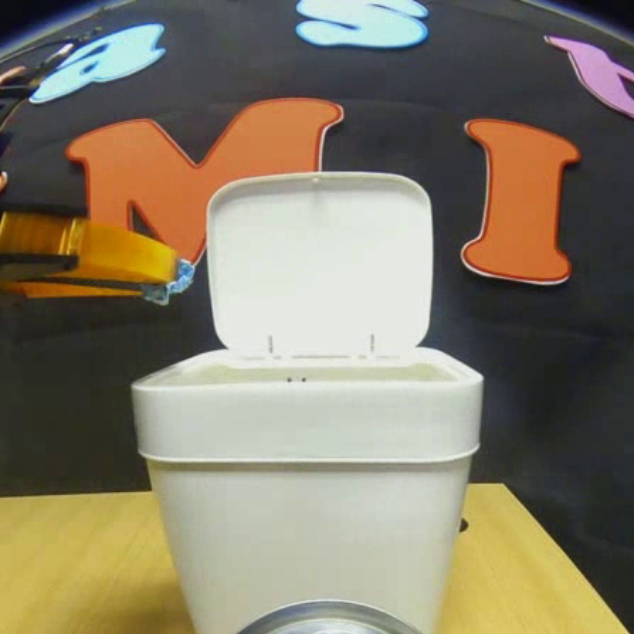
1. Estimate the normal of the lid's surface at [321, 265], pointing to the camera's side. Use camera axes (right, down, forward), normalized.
[-0.09, 0.09, -0.99]
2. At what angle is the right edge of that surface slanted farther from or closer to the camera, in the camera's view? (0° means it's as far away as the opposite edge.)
5° closer
